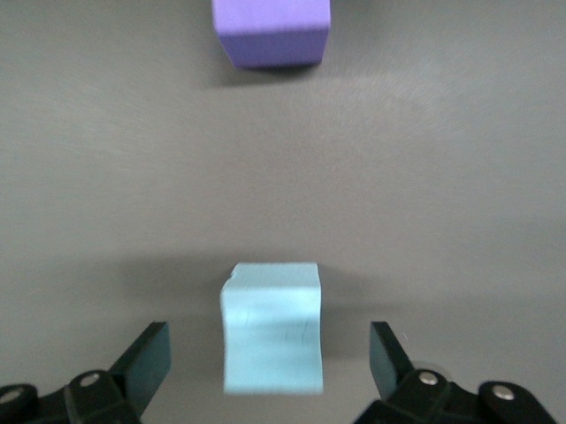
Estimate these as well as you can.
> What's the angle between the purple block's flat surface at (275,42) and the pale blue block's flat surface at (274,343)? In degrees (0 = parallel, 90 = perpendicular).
89 degrees
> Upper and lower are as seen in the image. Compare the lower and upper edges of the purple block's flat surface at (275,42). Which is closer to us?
upper
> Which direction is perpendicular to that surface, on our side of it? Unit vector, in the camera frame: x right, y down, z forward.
x=0.07, y=1.00, z=0.05
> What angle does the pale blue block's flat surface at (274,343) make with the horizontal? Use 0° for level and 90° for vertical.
4 degrees
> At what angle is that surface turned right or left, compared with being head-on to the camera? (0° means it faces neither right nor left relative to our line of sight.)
left by 3 degrees
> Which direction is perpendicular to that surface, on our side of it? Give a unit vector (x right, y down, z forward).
x=-0.02, y=0.03, z=-1.00
